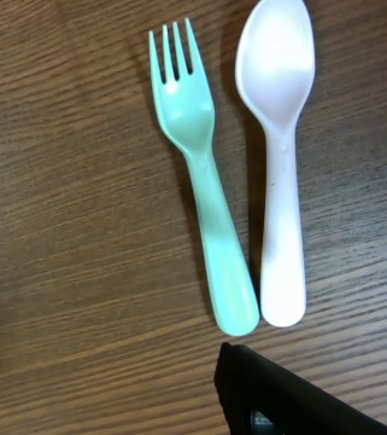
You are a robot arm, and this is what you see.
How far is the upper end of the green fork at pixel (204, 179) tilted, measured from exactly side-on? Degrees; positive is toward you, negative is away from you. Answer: 15
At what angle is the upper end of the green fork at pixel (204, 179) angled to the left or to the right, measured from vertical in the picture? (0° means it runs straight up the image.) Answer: 13° left.
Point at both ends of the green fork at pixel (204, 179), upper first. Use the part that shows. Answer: (167, 24) and (241, 335)
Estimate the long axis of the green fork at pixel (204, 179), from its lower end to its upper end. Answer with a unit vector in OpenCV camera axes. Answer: x=-0.22, y=-0.93, z=-0.31
